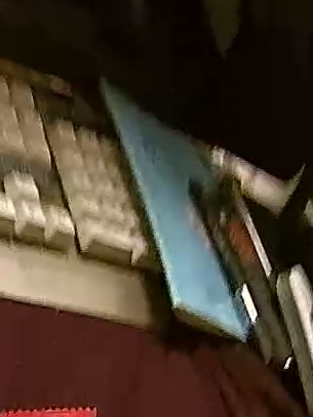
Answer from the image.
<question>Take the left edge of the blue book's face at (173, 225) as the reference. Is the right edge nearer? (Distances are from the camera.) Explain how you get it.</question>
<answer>Normal (right, down, forward): [0.74, -0.56, -0.38]
Result: Nope</answer>
